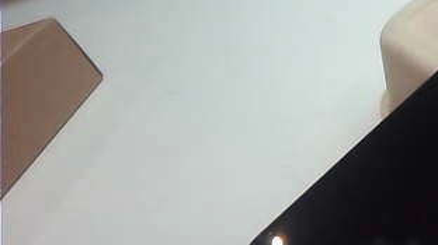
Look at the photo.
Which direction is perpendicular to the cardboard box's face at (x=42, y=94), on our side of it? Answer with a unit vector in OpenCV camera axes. (0.78, -0.17, -0.60)
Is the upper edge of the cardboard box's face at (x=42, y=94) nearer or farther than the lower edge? Farther
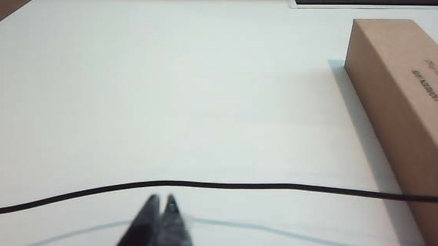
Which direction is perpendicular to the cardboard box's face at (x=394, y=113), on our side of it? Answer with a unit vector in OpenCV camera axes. (-1.00, -0.05, 0.06)
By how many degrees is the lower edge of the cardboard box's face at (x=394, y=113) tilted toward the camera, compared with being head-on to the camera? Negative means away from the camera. 3
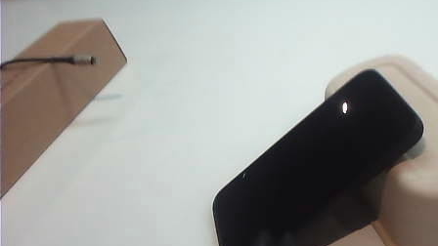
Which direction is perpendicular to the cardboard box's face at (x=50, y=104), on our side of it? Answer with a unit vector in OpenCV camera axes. (0.86, 0.00, -0.50)
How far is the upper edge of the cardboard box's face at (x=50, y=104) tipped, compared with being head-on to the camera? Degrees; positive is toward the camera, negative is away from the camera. -1
